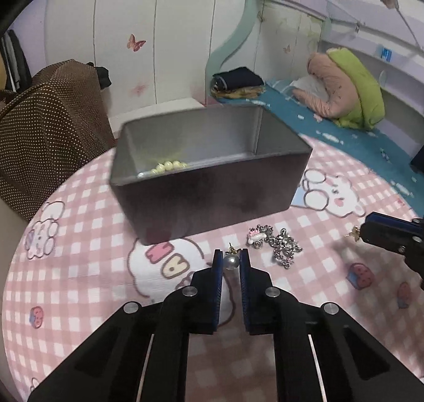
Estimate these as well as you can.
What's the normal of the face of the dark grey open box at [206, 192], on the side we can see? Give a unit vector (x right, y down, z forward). x=0.27, y=0.71, z=-0.64
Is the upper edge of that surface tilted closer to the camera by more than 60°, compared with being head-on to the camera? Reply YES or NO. NO
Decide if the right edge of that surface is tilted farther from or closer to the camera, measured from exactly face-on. Farther from the camera.
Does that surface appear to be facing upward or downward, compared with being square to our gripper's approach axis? Downward.
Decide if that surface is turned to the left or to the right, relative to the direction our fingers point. To the right.
